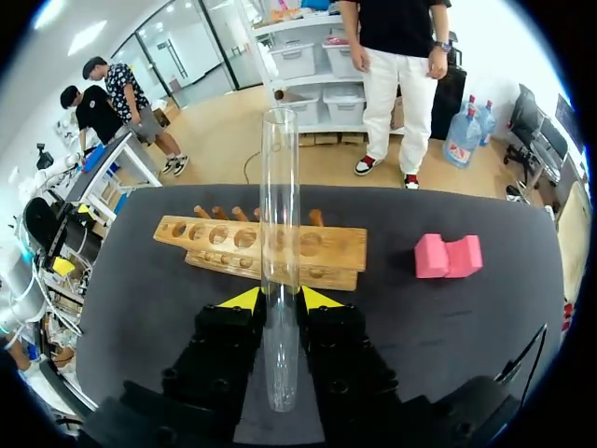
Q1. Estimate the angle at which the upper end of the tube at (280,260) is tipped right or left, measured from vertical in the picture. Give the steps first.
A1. Ends: upper (280,105); lower (283,412)
Result: 1° left.

